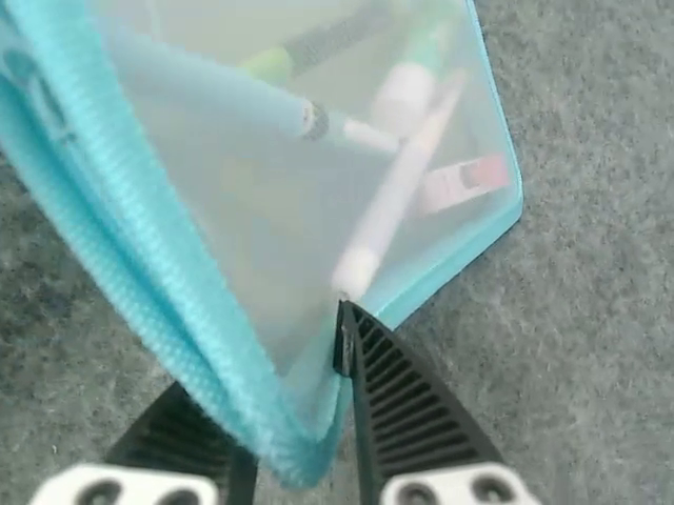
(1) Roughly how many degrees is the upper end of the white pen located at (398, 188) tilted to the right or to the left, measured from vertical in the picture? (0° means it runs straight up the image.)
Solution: 29 degrees right.
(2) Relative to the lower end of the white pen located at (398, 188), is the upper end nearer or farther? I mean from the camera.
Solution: Farther.
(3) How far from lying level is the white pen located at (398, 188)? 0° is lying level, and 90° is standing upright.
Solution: 11 degrees.
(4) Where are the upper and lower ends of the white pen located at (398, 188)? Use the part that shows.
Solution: (463, 70) and (339, 295)
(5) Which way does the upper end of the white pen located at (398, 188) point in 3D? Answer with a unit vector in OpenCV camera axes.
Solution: (0.46, -0.81, 0.37)
